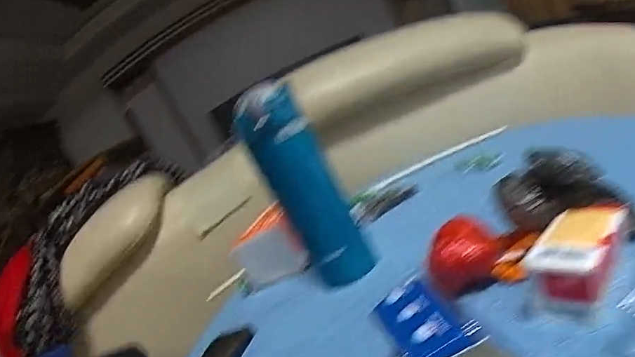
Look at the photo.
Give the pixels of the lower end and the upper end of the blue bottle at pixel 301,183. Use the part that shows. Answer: 353,282 and 253,87
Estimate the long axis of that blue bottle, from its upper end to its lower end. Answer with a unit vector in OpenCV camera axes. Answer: x=0.44, y=0.88, z=0.18
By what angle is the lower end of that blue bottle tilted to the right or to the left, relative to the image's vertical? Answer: 27° to the right
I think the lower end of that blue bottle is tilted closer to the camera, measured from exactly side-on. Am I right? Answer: no
